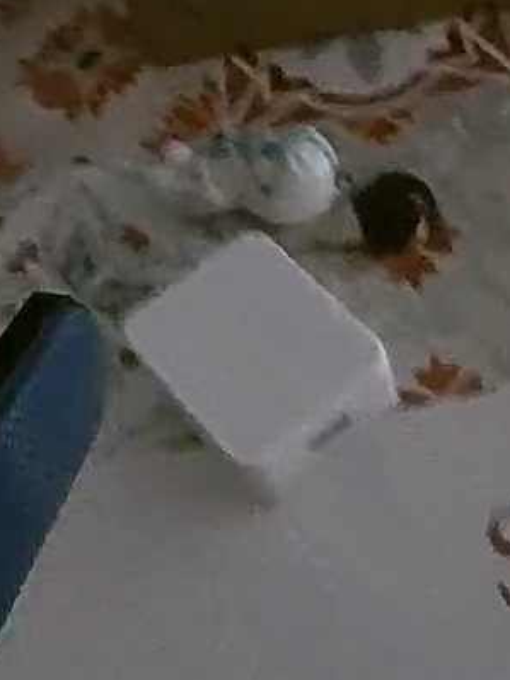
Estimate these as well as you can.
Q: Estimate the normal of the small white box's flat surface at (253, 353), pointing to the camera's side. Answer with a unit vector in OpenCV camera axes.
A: (-0.22, -0.49, -0.84)
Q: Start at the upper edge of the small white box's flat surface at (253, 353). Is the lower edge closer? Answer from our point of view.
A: Yep
